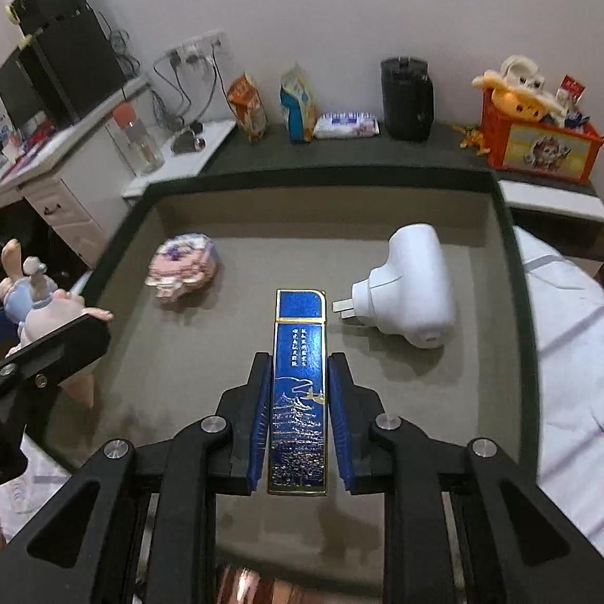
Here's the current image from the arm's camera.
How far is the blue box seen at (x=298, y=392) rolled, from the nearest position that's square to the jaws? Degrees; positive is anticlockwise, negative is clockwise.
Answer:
0
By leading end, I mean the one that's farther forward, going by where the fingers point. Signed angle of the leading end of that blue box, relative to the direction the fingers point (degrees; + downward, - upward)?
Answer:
-47
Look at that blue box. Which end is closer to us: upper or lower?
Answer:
Lower.
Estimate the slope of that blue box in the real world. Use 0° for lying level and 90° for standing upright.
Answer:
7°.
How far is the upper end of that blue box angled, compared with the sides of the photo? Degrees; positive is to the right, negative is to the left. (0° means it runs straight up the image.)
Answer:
0
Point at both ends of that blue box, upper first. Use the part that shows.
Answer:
(x=298, y=290) and (x=298, y=494)
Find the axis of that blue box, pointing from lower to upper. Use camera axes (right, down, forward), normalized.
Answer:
x=0.00, y=-0.91, z=0.42
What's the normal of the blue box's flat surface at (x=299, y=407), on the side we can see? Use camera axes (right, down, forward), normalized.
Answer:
x=0.02, y=-0.41, z=-0.91
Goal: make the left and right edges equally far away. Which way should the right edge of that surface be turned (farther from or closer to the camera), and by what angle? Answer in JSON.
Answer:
{"turn": "closer", "degrees": 1}
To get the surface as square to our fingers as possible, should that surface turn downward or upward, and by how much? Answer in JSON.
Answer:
{"turn": "down", "degrees": 42}
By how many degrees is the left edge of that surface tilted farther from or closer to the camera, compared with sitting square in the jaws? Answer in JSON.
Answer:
{"direction": "none", "degrees": 0}
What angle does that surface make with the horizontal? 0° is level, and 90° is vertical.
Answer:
15°.
